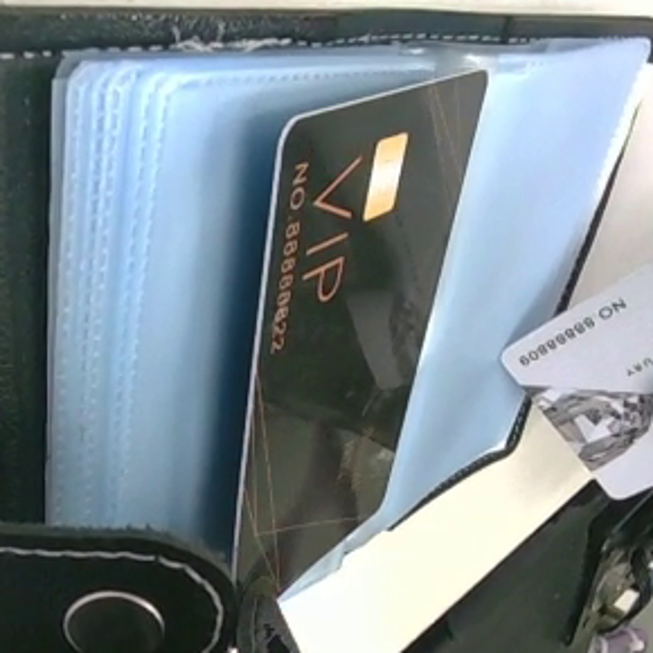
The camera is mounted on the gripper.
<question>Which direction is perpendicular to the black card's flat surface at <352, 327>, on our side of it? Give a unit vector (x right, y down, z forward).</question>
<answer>[0.80, 0.36, -0.48]</answer>
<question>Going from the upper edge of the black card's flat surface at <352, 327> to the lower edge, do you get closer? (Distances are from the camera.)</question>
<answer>no</answer>
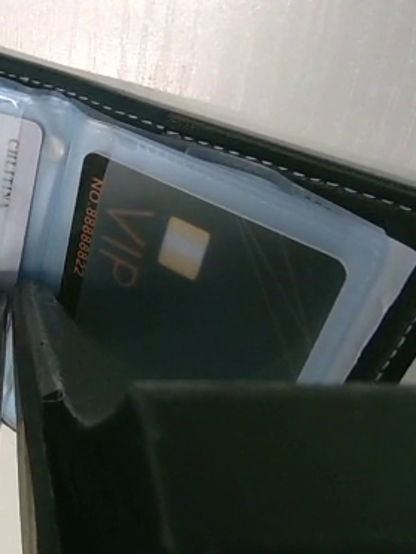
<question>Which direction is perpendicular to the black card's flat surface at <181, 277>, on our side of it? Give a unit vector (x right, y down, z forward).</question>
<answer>[-0.17, 0.42, -0.89]</answer>
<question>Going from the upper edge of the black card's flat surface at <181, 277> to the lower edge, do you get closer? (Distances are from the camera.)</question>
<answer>no</answer>
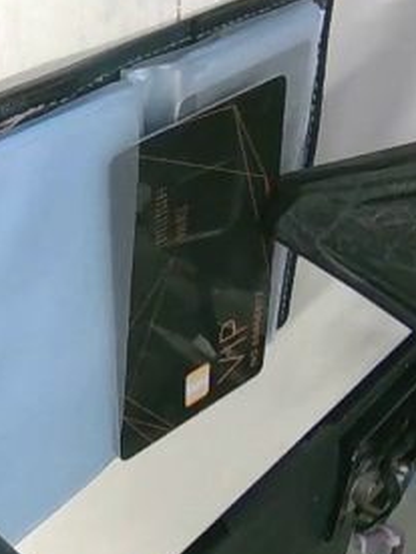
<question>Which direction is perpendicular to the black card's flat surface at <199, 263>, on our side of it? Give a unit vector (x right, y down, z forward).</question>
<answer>[0.81, 0.31, -0.49]</answer>
